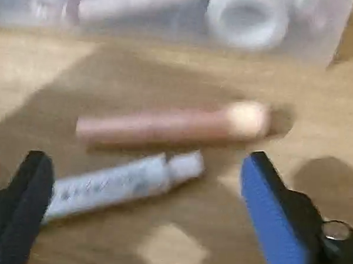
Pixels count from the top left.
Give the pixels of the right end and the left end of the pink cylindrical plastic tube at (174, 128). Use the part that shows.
(271, 121) and (76, 132)
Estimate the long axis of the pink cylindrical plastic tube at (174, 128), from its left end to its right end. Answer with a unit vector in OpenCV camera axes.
[0.99, -0.05, -0.15]
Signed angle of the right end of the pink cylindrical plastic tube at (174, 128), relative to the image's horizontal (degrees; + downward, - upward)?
-3
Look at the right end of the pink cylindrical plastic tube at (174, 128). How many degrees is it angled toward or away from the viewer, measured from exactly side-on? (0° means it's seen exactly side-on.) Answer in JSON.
{"direction": "toward", "degrees": 9}
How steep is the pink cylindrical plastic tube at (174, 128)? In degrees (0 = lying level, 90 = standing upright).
1°
